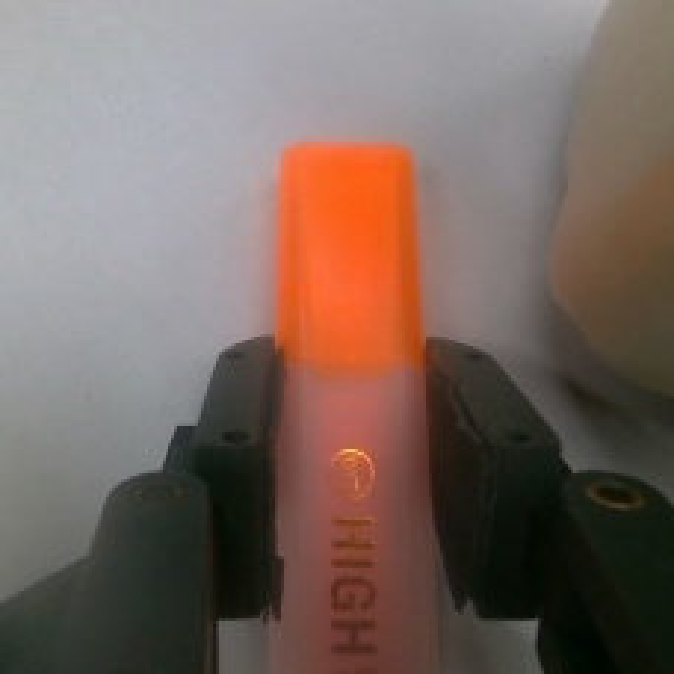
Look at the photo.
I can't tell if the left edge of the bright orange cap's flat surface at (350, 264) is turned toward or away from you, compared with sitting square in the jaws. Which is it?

away from me

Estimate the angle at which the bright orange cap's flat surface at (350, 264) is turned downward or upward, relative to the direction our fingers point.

upward by 34°

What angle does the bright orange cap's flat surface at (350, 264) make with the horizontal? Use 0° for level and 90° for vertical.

9°

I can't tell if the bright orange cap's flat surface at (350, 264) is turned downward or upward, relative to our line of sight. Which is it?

upward

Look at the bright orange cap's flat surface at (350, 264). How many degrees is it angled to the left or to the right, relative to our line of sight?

to the left by 3°

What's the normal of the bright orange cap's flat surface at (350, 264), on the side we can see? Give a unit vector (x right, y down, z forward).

x=-0.07, y=-0.31, z=-0.95

